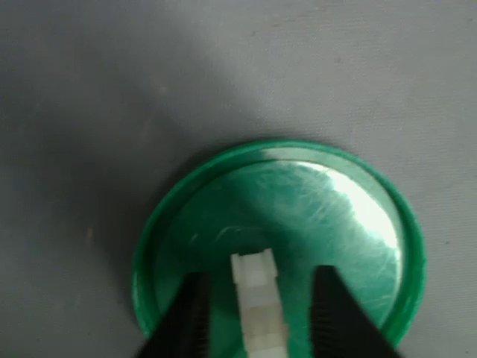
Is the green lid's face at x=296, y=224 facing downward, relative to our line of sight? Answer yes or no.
yes

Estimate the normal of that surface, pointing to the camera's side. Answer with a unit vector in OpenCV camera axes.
[0.02, 0.29, -0.96]

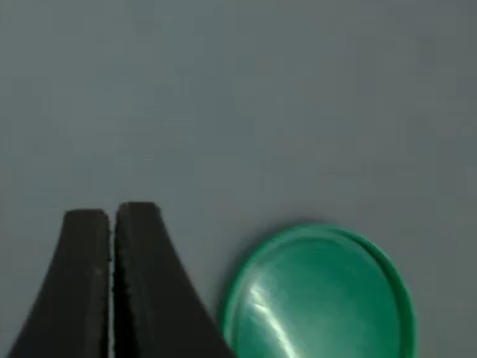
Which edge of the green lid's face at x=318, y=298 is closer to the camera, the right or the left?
left

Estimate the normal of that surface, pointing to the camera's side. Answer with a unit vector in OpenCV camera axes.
[0.46, -0.01, -0.89]

